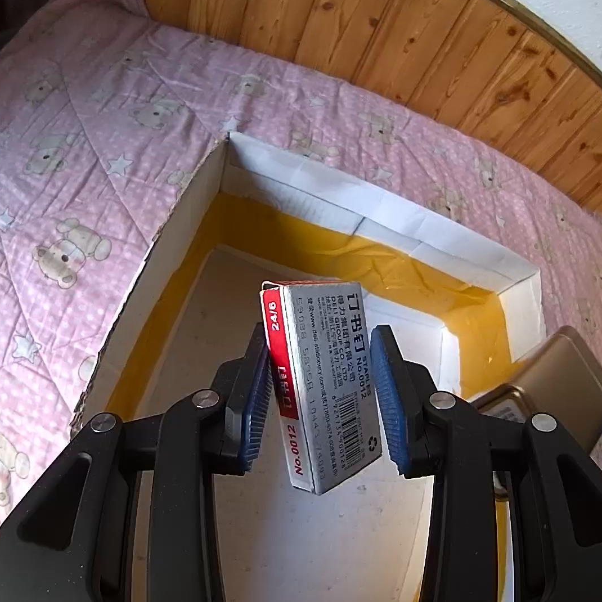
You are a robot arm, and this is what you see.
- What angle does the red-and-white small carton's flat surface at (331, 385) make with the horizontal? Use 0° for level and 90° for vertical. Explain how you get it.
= Normal (right, down, forward): [0.62, -0.12, -0.77]
Up: [0.26, -0.37, -0.89]
Result: 26 degrees
